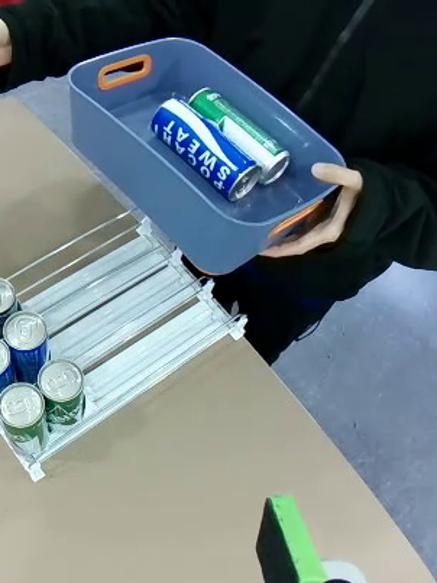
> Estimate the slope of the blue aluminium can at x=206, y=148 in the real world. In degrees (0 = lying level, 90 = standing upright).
2°
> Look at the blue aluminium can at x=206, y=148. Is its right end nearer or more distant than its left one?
nearer
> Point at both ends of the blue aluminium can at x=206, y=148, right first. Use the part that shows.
x=252, y=189 and x=158, y=108
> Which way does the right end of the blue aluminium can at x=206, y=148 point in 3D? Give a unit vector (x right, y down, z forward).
[0.68, 0.71, -0.18]
